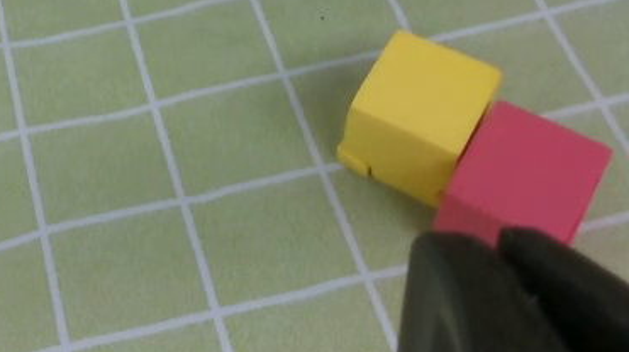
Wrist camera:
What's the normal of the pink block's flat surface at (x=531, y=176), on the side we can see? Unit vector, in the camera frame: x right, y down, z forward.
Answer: [0.06, -0.47, -0.88]
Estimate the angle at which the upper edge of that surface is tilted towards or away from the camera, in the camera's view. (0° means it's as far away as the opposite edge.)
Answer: 29° away
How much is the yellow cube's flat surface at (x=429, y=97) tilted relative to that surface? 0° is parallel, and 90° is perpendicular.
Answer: 1°
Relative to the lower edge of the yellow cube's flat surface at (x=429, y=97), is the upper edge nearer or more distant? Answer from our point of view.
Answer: More distant
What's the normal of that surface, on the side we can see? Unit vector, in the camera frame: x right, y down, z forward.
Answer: [0.04, -0.47, -0.88]
